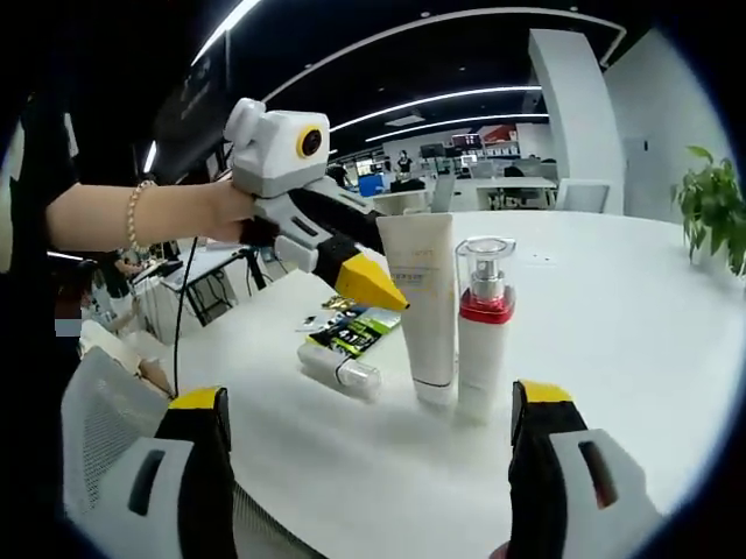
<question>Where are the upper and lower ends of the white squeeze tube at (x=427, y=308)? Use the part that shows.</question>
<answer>(x=412, y=212) and (x=436, y=405)</answer>
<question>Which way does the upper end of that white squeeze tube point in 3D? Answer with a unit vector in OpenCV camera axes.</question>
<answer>x=-0.21, y=-0.92, z=-0.34</answer>
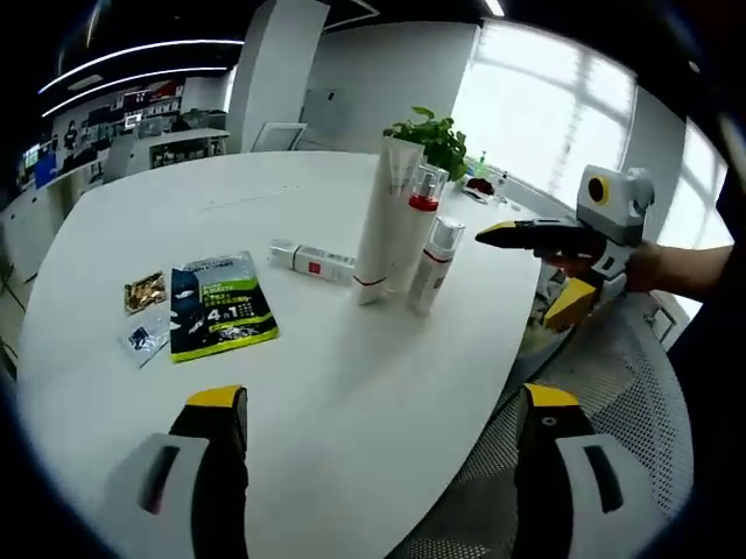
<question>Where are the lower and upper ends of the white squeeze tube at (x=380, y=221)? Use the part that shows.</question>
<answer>(x=362, y=304) and (x=400, y=139)</answer>
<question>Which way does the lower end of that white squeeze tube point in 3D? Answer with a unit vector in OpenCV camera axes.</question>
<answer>x=-0.19, y=0.80, z=0.57</answer>
